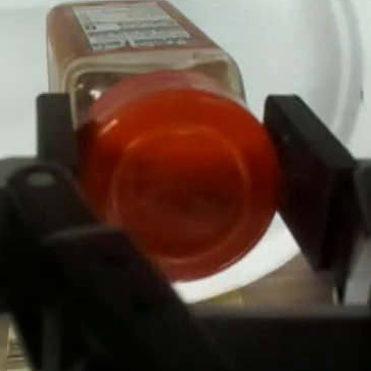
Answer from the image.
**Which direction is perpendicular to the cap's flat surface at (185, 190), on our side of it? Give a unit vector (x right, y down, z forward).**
x=0.23, y=0.33, z=-0.91

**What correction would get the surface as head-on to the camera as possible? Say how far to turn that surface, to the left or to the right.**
turn it 14 degrees to the left

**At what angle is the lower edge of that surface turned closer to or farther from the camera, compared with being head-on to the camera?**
20 degrees farther from the camera

